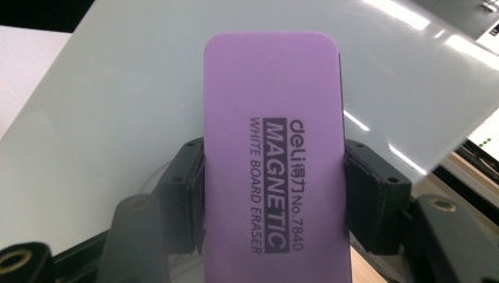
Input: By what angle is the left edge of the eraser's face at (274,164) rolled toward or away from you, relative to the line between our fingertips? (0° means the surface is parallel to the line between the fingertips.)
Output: Away by 3°
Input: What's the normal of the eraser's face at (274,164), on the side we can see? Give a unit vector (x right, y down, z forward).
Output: x=-0.04, y=-0.06, z=-1.00
